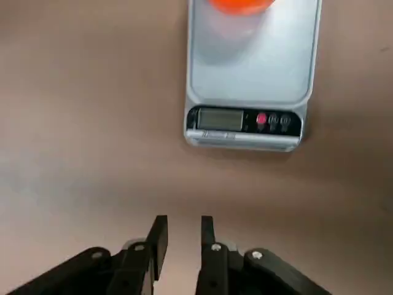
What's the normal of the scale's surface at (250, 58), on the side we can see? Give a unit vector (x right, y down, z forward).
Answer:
(-0.07, 0.15, -0.99)
